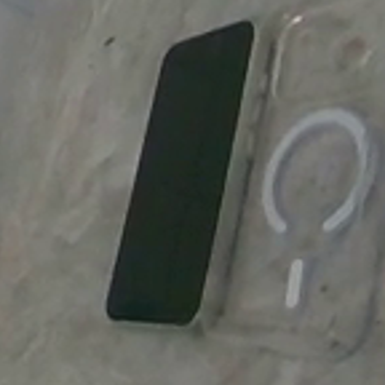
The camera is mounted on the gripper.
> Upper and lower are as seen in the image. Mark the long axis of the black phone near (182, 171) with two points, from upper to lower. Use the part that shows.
(215, 15) and (147, 331)
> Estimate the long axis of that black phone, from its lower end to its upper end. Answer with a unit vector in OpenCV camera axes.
(0.23, -0.93, 0.29)
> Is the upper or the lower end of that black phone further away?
upper
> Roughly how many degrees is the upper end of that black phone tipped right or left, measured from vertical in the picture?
right by 12 deg
